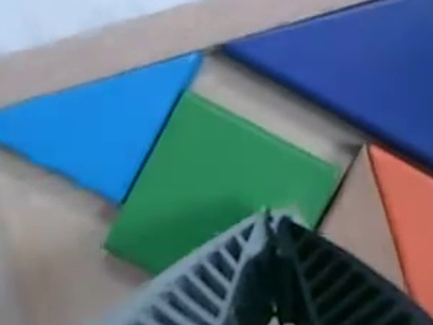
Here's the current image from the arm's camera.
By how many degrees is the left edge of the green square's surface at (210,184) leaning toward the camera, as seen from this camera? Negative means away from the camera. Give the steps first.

Normal (right, down, forward): (-0.08, 0.08, -0.99)
Result: -5

